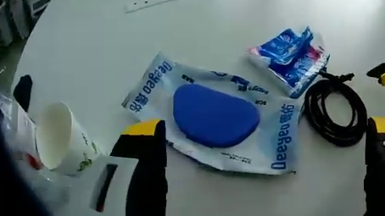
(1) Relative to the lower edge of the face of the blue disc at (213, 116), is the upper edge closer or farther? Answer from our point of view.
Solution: farther
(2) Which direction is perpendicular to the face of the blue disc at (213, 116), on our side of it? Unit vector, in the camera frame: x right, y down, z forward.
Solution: (-0.11, -0.53, -0.84)
